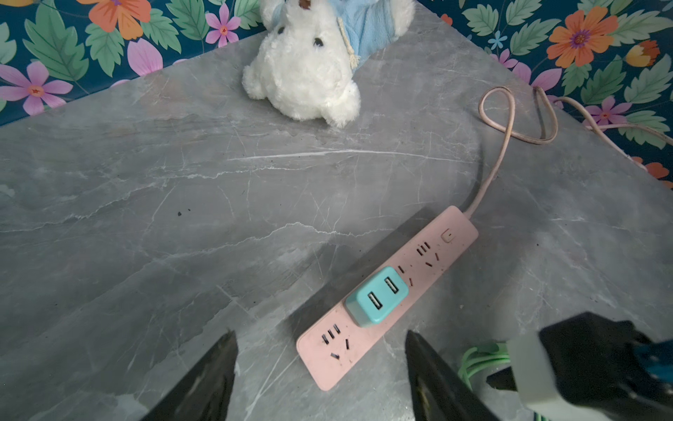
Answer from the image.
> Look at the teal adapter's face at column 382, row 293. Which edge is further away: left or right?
right
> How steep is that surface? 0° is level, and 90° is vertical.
4 deg
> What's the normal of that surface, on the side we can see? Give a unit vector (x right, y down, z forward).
x=0.24, y=-0.39, z=-0.89
